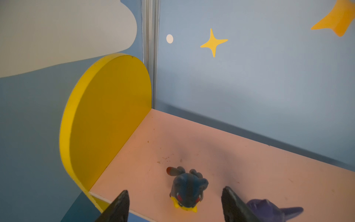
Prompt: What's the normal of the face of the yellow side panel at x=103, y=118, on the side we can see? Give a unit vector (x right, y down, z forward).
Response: [0.95, 0.28, -0.13]

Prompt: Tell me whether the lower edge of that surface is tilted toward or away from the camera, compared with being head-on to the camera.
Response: Away from the camera.

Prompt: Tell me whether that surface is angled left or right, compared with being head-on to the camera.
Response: Right.

